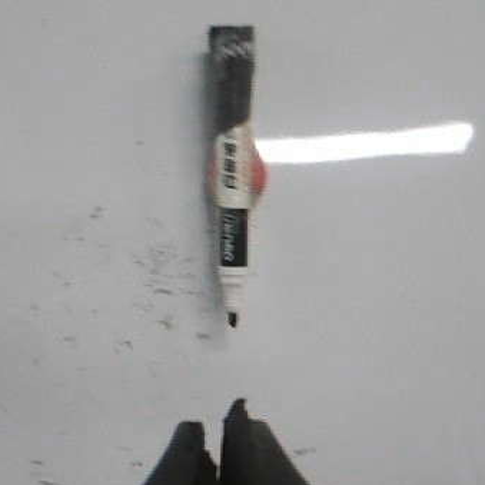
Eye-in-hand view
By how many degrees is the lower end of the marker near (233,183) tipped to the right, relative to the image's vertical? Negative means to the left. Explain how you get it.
Ends: lower (232,326); upper (233,26)
Result: 0
